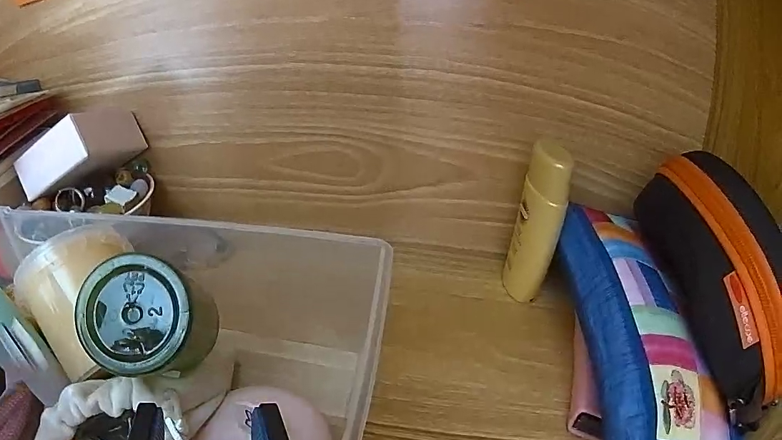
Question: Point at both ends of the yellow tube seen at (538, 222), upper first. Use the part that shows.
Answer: (556, 142) and (514, 300)

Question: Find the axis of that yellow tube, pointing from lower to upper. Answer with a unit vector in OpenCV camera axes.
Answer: [0.08, -0.84, -0.53]

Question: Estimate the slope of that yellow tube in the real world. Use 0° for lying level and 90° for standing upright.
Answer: 89°

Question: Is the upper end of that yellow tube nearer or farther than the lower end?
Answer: nearer

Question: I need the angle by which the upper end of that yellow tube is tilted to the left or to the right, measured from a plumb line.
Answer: 0°

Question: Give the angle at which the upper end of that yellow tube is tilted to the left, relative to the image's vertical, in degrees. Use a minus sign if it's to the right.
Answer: -15

